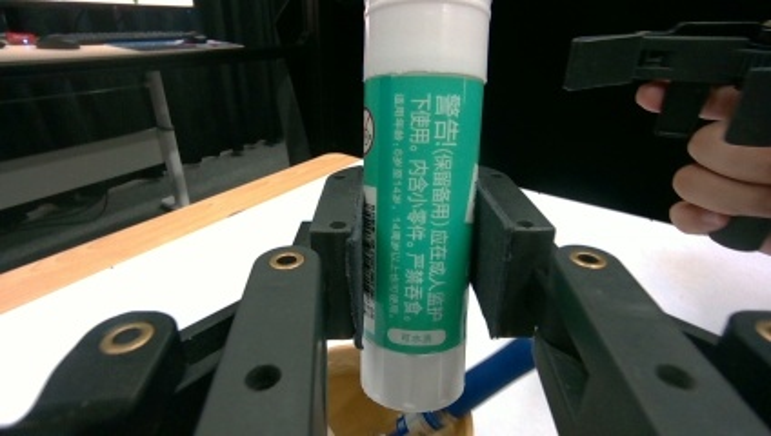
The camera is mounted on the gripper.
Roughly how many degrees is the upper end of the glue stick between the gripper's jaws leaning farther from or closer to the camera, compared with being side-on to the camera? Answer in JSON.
{"direction": "closer", "degrees": 15}
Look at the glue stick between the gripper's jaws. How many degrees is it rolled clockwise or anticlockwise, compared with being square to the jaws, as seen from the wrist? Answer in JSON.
{"direction": "none", "degrees": 0}
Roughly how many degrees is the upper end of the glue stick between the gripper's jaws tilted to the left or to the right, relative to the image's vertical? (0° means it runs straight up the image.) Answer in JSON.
{"direction": "right", "degrees": 1}
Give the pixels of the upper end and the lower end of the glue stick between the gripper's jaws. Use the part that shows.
<422, 0> and <414, 412>
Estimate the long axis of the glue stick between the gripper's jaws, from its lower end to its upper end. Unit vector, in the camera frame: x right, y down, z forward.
x=0.00, y=-0.97, z=-0.23
